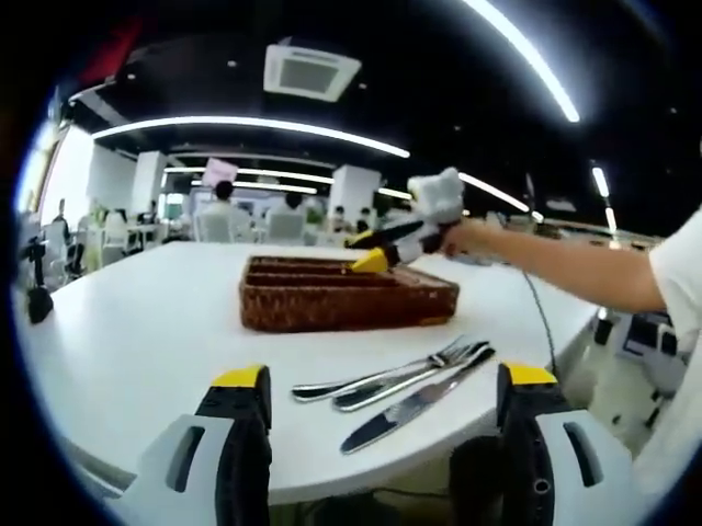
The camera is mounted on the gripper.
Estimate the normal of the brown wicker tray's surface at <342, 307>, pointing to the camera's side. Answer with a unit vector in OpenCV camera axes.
[0.37, 0.10, -0.92]

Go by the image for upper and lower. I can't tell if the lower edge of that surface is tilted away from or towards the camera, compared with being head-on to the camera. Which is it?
away

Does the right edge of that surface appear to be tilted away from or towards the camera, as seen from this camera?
away

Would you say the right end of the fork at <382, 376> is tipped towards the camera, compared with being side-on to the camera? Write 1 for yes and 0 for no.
0

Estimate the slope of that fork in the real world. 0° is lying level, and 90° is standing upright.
0°

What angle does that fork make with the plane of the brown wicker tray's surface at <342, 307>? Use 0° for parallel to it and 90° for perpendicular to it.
4°

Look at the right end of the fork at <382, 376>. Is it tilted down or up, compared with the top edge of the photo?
up

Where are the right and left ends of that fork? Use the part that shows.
<470, 346> and <292, 395>

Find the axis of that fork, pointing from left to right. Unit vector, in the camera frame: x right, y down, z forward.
[0.90, 0.02, 0.44]

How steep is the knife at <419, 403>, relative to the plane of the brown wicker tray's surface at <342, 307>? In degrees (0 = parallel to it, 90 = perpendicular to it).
13°

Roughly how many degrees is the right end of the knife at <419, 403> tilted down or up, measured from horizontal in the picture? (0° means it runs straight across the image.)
32° up

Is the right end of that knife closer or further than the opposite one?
further

